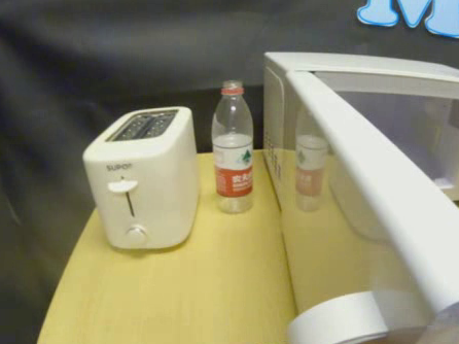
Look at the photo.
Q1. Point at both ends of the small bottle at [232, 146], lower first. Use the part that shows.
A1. [236, 212] and [231, 80]

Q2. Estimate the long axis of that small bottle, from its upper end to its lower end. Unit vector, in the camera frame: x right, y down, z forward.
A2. [0.06, 0.96, 0.26]

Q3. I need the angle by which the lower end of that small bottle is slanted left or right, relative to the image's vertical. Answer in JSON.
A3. {"direction": "right", "degrees": 2}

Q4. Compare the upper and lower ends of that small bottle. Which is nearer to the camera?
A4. the upper end

